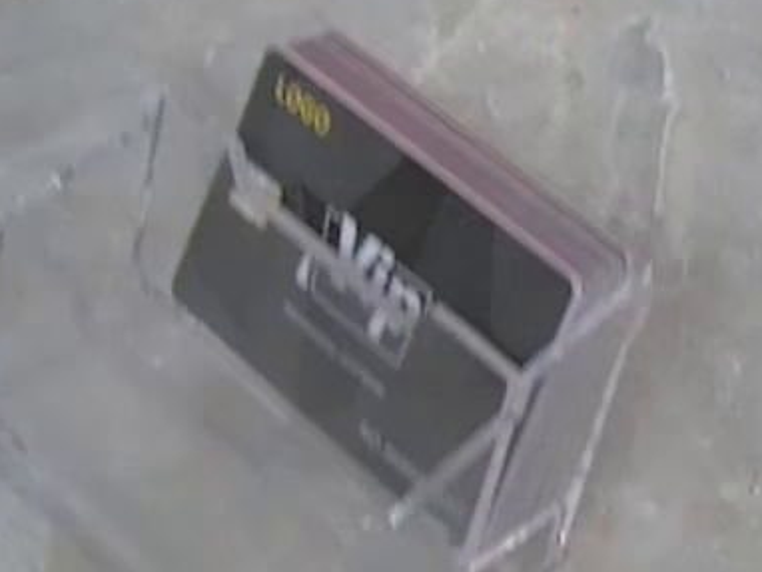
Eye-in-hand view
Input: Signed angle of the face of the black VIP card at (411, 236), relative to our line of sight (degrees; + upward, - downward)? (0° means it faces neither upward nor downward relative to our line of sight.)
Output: 2
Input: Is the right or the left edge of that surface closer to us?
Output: The right edge
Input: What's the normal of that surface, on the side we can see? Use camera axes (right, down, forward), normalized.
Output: x=-0.70, y=0.00, z=-0.71
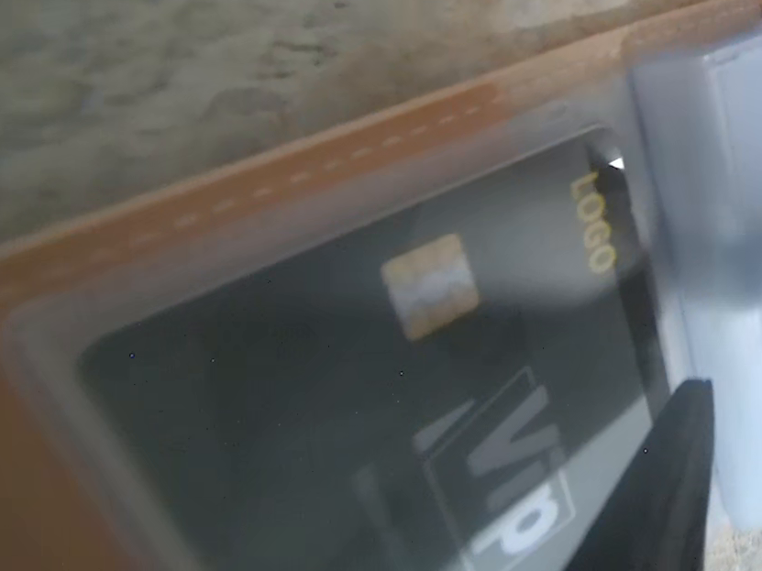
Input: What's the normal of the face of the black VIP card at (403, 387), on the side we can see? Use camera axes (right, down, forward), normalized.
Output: x=0.15, y=0.42, z=-0.90
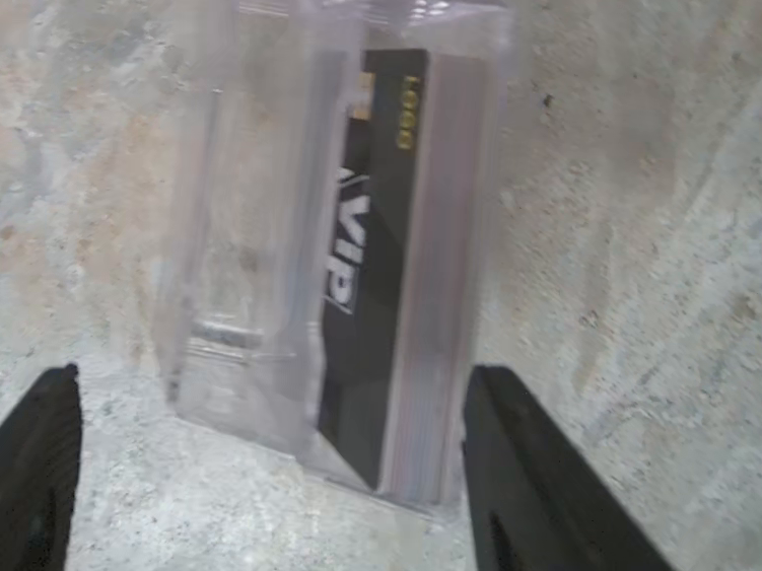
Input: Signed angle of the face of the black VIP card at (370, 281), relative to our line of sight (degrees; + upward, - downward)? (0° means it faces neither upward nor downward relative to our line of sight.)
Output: 1
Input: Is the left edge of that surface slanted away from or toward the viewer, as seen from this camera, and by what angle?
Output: Away from the viewer by 52 degrees
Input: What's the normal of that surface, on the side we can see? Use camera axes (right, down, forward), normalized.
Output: x=-0.78, y=0.00, z=-0.63
